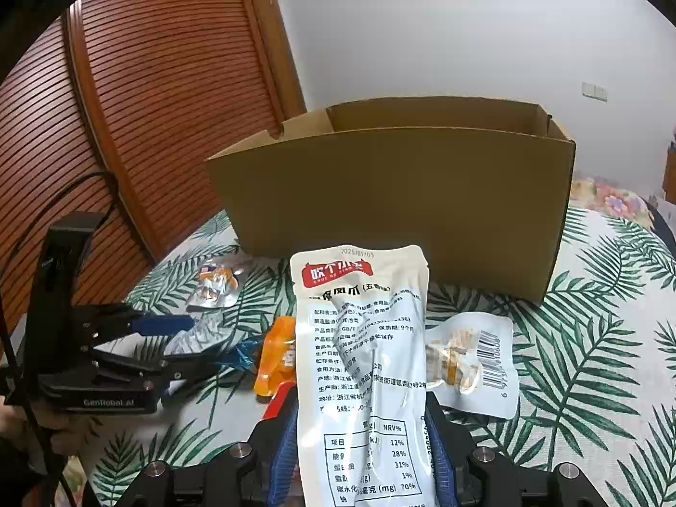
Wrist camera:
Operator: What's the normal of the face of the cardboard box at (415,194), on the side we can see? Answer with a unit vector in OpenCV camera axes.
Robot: [-0.46, 0.61, -0.65]
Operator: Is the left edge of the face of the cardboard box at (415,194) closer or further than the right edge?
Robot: further
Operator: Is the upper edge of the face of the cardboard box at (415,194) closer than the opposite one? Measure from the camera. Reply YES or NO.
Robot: YES
